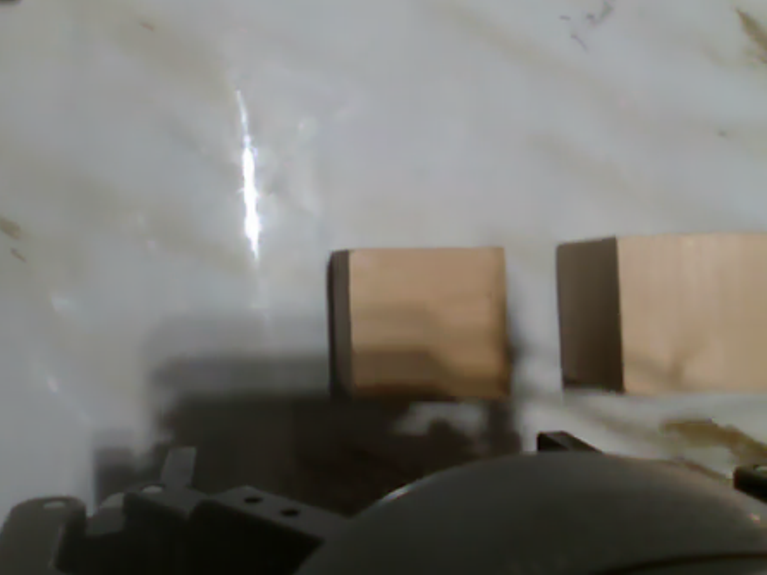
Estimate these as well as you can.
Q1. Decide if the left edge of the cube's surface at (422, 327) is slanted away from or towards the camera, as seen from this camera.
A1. Towards the camera.

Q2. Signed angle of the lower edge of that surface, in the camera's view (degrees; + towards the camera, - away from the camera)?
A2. -4

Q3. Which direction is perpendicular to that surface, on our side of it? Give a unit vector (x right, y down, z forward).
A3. x=0.16, y=0.01, z=-0.99

